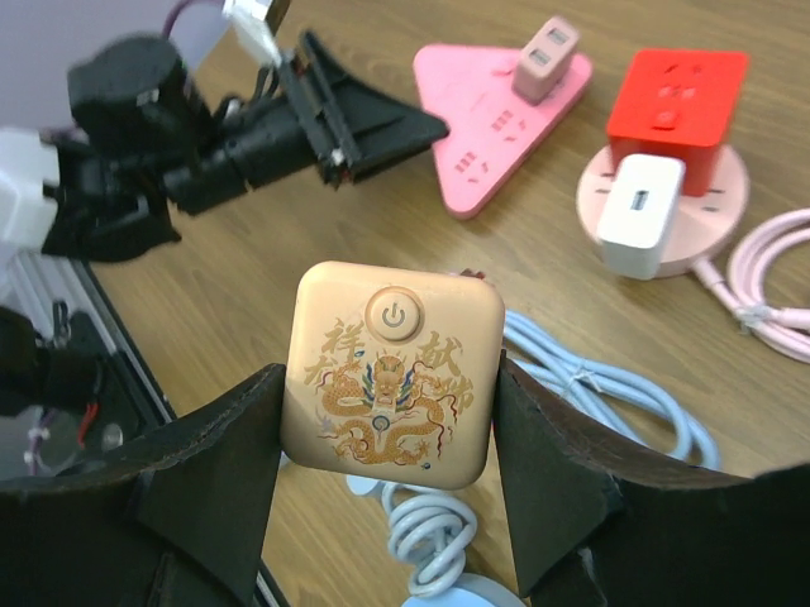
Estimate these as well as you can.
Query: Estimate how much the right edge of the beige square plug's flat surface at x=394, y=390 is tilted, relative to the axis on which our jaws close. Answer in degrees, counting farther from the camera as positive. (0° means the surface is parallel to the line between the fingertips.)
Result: -3
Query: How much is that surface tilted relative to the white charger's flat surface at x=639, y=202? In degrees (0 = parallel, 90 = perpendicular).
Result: 27 degrees.
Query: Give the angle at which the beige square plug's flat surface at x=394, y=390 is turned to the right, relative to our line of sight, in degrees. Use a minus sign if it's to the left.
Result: -5
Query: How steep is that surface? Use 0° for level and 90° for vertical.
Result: 27 degrees.
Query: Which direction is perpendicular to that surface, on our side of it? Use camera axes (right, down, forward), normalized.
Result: [-0.06, -0.03, -1.00]
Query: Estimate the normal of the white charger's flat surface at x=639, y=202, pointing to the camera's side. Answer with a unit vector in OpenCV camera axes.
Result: [-0.44, -0.28, -0.86]
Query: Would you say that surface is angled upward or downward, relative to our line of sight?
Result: Upward.
